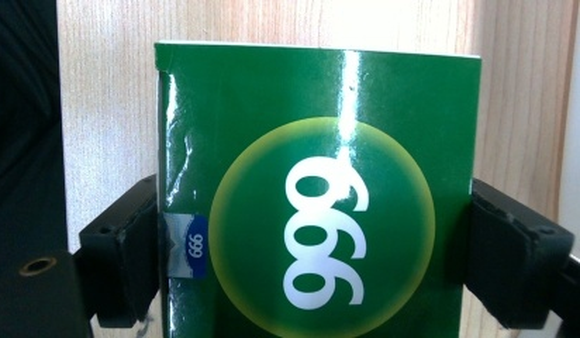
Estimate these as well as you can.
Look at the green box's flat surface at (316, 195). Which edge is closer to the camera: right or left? Left.
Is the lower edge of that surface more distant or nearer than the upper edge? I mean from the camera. More distant.
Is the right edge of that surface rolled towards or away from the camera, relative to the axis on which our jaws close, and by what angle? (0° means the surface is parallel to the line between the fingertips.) Away by 3°.
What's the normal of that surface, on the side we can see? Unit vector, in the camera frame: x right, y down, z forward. (0.08, 0.09, -0.99)
